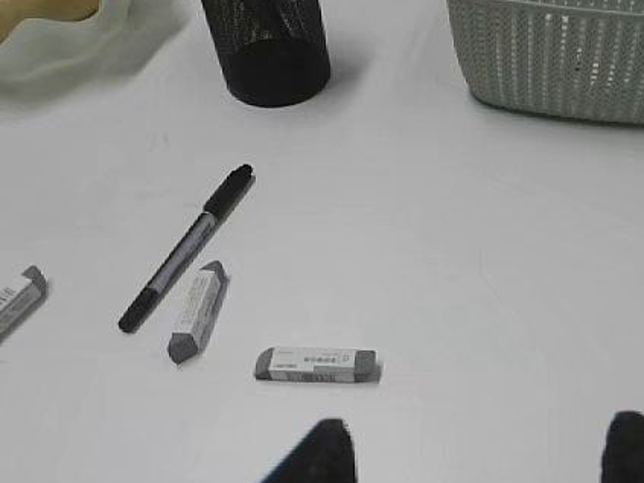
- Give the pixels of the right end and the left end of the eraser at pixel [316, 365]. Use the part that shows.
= [375, 366] and [255, 364]
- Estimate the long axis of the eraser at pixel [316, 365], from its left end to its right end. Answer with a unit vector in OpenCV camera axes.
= [0.95, 0.00, -0.32]
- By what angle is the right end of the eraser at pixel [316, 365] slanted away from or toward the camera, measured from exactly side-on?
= 19° toward the camera.
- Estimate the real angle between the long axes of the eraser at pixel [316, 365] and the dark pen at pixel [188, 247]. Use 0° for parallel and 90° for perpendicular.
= 77°.
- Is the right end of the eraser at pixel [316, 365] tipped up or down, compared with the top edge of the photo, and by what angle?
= 1° down.
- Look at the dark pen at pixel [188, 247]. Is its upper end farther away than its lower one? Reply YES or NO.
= YES
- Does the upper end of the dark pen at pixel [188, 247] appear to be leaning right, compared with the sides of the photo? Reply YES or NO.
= YES
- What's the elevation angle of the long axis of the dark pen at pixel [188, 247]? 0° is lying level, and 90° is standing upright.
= 1°.
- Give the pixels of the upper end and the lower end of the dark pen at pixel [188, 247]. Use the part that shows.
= [250, 166] and [123, 331]
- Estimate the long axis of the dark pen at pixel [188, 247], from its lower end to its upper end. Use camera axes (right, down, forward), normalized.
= [0.43, -0.70, 0.57]
